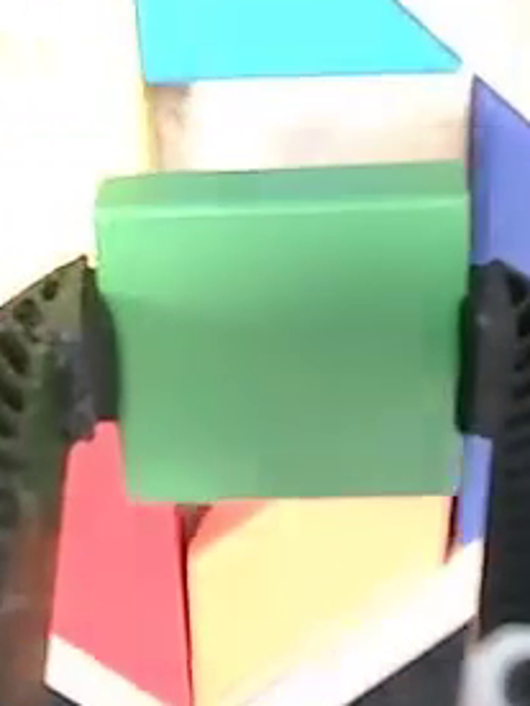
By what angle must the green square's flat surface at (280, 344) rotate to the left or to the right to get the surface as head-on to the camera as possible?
Turn it left by 1°

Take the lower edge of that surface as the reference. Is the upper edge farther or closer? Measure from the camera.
Closer

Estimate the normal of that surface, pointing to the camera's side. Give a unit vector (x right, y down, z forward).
(0.00, 0.56, -0.83)

